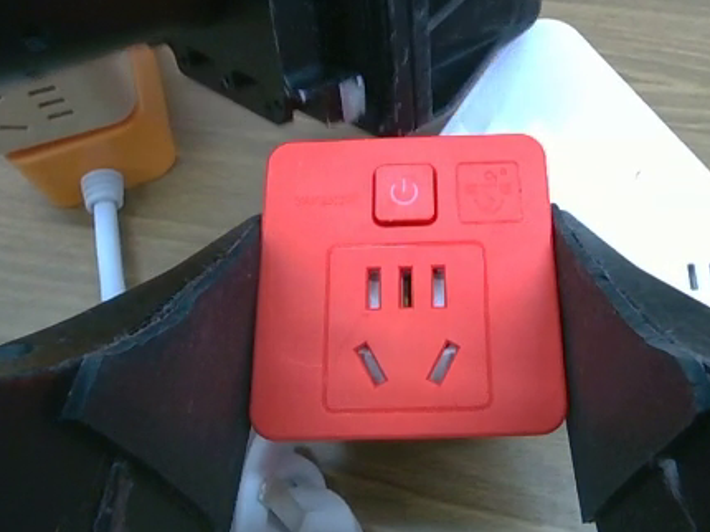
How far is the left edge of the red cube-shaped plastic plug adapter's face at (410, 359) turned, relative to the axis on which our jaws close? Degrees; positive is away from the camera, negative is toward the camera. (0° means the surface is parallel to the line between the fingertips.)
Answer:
0
